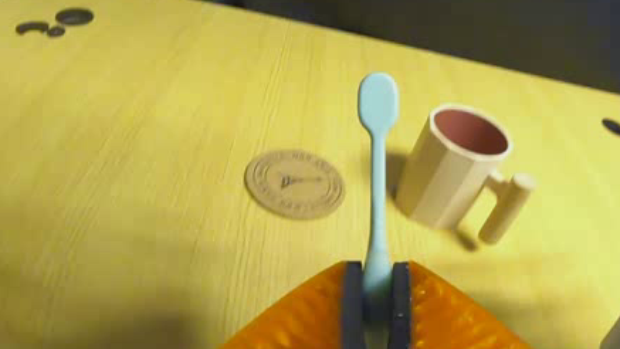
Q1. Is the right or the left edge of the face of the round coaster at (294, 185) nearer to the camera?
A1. The left edge.

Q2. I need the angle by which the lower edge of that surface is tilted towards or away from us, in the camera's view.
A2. 41 degrees towards us.

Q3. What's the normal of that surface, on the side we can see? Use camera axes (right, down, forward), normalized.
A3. (0.21, -0.66, -0.72)

